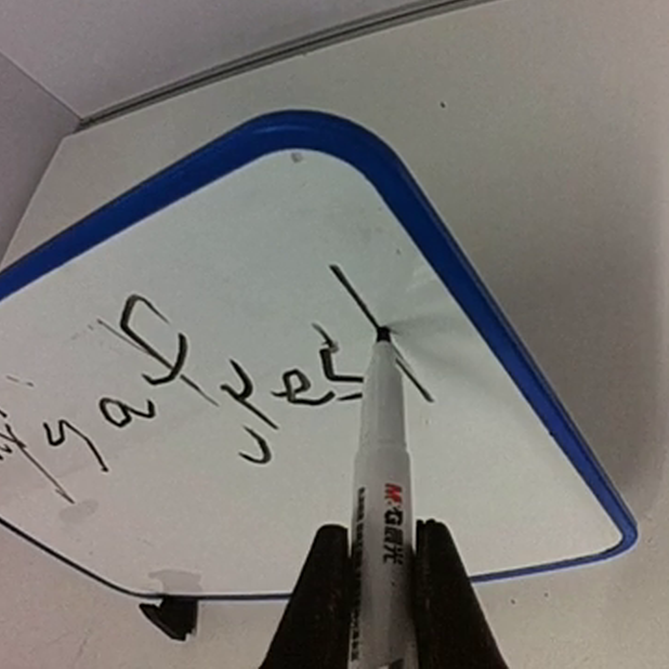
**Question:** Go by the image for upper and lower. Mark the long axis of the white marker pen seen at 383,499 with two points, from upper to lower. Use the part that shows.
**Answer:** 384,329 and 381,668

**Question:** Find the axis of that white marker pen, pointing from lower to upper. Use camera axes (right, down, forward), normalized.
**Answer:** [0.07, -0.53, 0.85]

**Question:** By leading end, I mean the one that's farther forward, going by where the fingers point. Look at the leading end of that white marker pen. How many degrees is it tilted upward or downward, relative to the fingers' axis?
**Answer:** 4° downward.

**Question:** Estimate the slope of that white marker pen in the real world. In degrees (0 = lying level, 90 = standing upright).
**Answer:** 27°.

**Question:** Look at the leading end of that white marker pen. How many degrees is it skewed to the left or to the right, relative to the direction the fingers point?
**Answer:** 0°.

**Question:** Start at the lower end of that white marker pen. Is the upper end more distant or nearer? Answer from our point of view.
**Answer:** More distant.

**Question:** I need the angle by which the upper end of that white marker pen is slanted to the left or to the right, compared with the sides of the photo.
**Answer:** 1° to the right.

